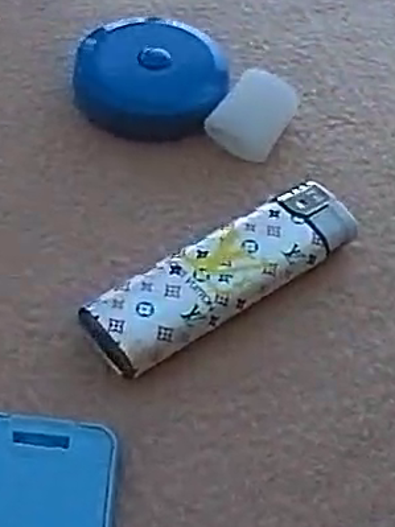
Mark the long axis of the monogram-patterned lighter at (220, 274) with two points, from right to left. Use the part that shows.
(344, 200) and (98, 350)

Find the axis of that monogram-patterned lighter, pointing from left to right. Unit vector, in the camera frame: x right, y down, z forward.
x=0.76, y=-0.45, z=0.47

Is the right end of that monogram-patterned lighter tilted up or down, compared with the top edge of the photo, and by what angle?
31° up.

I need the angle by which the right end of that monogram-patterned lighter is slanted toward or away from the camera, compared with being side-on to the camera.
30° away from the camera.

